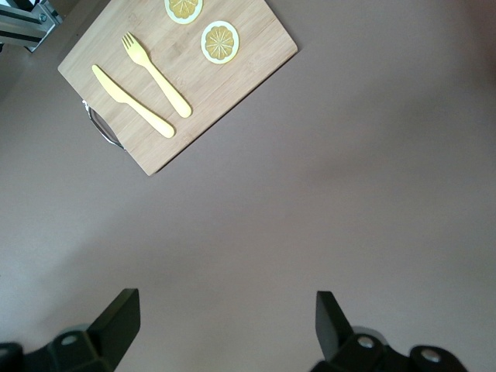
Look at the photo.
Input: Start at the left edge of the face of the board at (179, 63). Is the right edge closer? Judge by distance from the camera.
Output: yes
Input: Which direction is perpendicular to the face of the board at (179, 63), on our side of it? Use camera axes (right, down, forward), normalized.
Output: x=-0.16, y=0.31, z=-0.94
